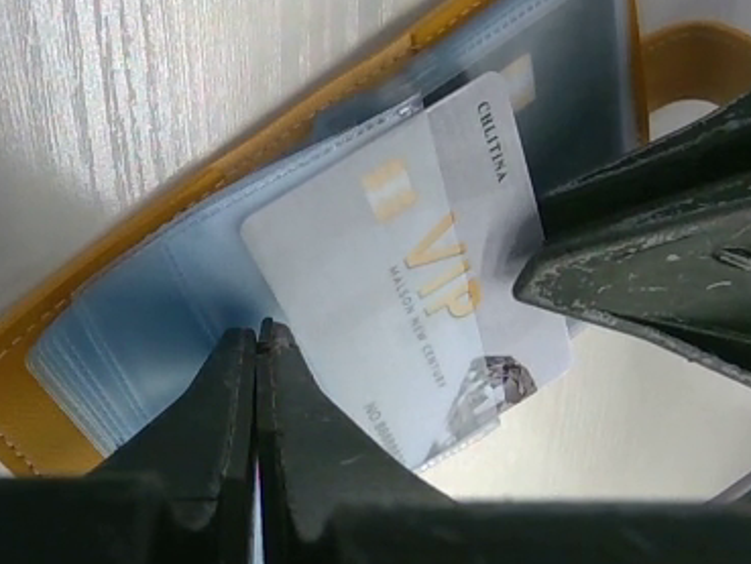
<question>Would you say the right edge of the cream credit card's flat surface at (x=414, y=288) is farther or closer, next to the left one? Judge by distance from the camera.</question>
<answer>Farther</answer>
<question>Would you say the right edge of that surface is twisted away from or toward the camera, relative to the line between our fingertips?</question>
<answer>Away</answer>
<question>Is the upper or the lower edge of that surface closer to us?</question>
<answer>The upper edge</answer>
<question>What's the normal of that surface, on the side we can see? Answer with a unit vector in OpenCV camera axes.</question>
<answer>(0.51, 0.47, -0.72)</answer>
